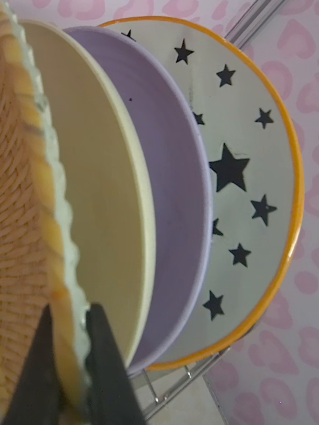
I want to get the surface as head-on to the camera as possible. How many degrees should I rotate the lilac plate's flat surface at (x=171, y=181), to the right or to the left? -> Turn it 24 deg to the right.
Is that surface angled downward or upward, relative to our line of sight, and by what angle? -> 0 deg.
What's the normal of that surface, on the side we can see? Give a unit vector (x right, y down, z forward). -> (-0.44, 0.07, -0.89)
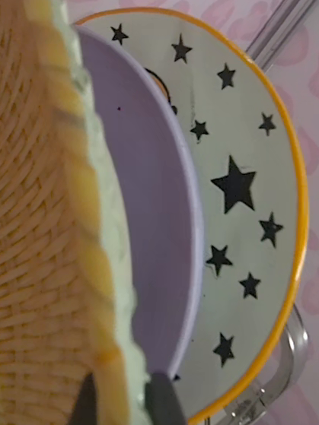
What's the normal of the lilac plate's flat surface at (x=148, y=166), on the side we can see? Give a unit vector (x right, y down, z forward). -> (-0.42, -0.02, -0.91)
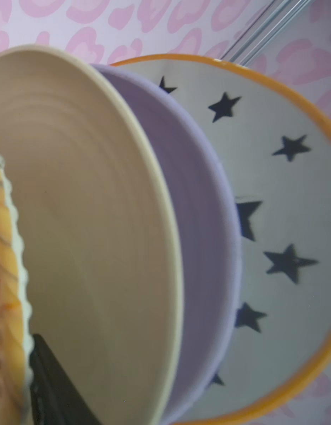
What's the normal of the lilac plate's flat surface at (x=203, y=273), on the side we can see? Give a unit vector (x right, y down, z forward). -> (-0.24, -0.08, -0.97)
